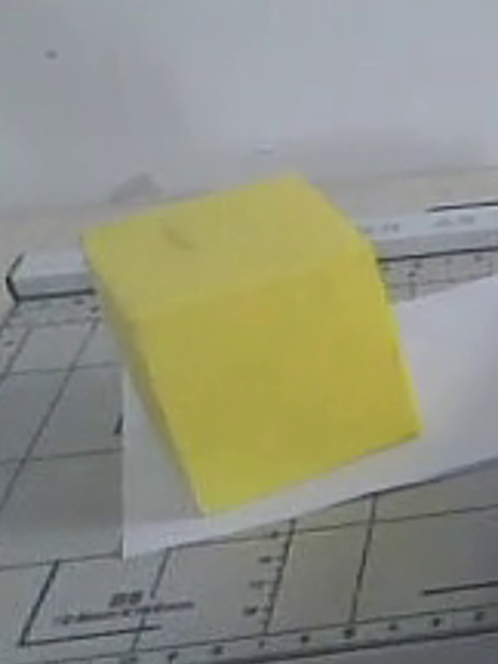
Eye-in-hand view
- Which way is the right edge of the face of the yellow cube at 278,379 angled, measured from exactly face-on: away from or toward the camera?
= Away.
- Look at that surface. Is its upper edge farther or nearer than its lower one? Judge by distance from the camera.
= Nearer.
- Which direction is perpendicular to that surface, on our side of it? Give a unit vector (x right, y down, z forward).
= [0.28, 0.39, -0.87]
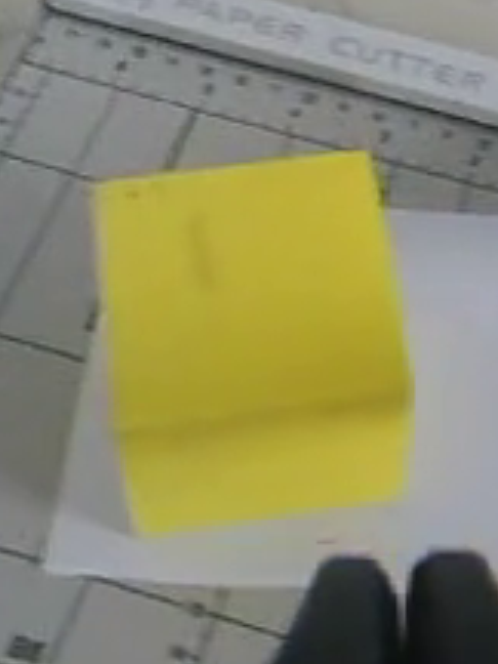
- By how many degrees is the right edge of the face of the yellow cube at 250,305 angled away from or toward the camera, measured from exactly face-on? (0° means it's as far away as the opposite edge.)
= 4 deg toward.
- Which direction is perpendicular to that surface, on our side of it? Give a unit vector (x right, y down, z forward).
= [-0.06, -0.48, -0.88]
